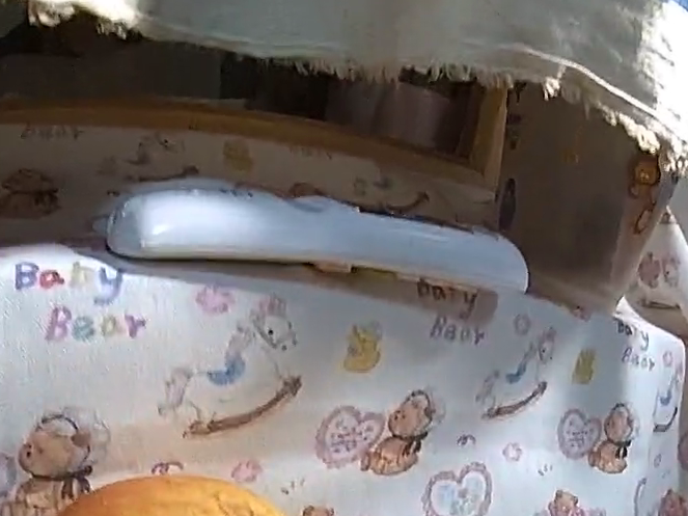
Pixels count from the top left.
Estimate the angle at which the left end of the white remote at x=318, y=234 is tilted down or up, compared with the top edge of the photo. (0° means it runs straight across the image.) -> 7 deg up.
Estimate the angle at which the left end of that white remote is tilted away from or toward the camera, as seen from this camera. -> 25 deg toward the camera.
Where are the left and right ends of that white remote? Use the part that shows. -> x=102, y=222 and x=530, y=277
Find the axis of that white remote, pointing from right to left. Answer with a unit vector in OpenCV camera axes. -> x=-0.90, y=-0.13, z=-0.42
